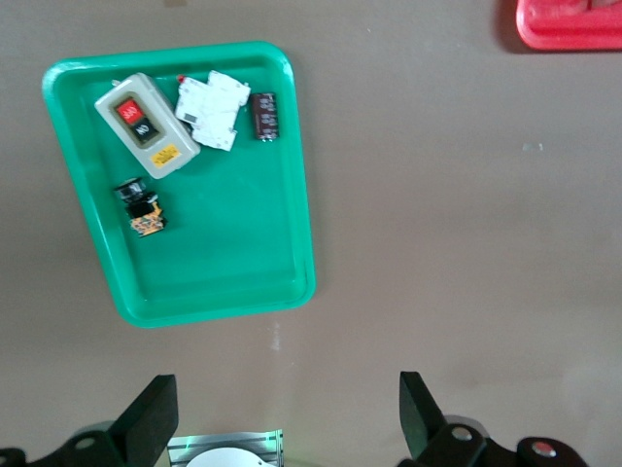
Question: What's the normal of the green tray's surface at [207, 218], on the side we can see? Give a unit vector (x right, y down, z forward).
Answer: (0.11, 0.38, -0.92)

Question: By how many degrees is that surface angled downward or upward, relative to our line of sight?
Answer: Downward by 20°

